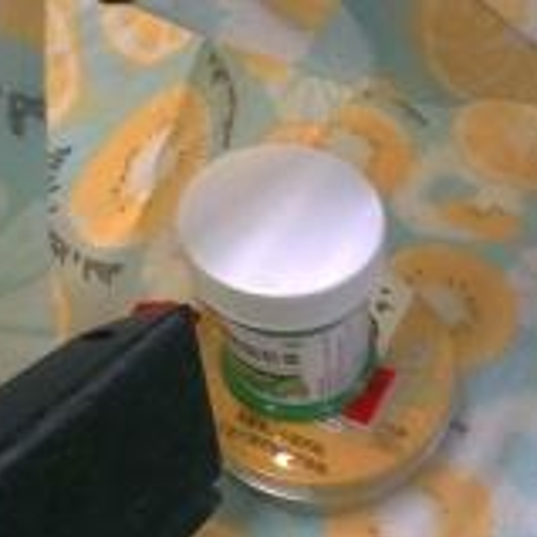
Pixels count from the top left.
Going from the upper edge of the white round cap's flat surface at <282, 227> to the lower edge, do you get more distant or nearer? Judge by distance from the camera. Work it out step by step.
Normal (right, down, forward): x=-0.12, y=-0.56, z=-0.82
Result: Nearer
